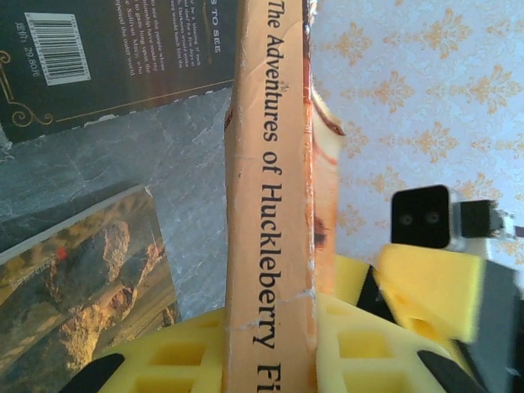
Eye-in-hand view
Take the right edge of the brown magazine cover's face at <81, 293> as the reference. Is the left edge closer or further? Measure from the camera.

closer

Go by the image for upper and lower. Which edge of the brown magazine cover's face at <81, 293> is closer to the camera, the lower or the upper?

upper

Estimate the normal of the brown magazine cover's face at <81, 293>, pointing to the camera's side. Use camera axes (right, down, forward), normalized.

x=0.91, y=0.09, z=-0.40

